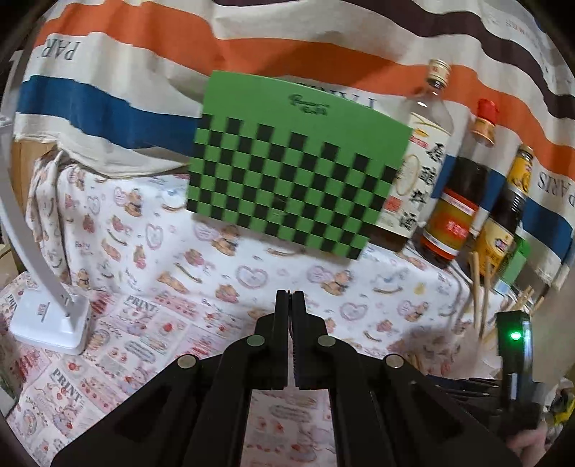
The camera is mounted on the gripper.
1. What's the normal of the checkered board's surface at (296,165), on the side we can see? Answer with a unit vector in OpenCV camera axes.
(-0.09, 0.44, -0.90)
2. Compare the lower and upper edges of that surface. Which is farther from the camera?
the lower edge
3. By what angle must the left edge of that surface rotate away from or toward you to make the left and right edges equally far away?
turn it toward me by 3 degrees
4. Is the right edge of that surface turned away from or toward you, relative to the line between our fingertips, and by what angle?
toward me by 6 degrees
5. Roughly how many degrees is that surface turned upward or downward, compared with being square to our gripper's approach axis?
downward by 12 degrees
